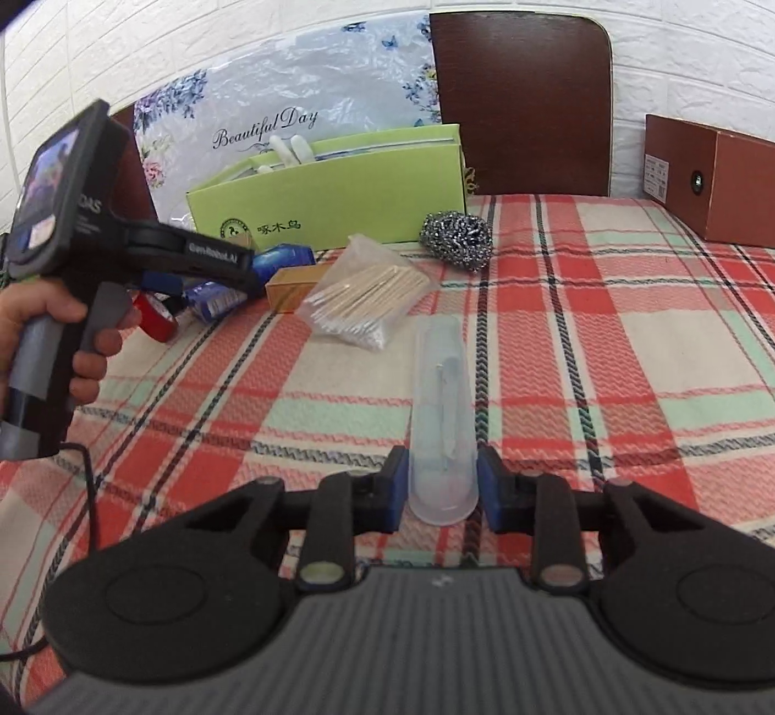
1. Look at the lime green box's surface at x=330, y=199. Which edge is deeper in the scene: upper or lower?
lower
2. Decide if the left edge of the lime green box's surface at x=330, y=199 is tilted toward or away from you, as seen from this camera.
away
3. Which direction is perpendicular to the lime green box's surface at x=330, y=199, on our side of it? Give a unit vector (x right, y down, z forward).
x=-0.13, y=0.65, z=-0.75
